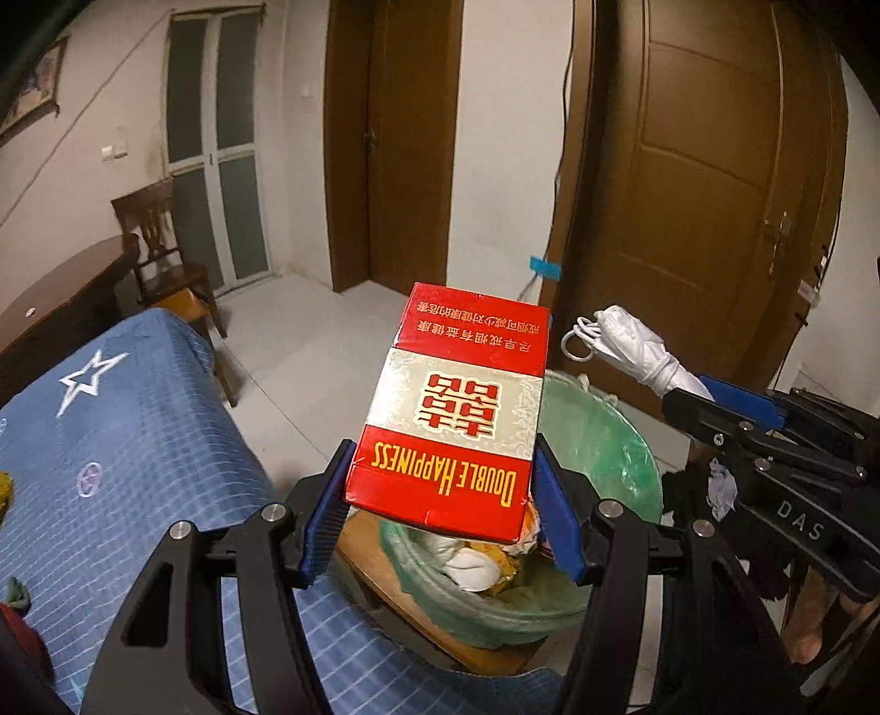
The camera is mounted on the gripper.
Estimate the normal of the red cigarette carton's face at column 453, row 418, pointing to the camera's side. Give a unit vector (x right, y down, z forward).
[0.00, -0.50, -0.86]
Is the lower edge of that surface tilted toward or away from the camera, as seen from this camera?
Toward
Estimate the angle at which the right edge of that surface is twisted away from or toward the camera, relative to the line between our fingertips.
1° toward
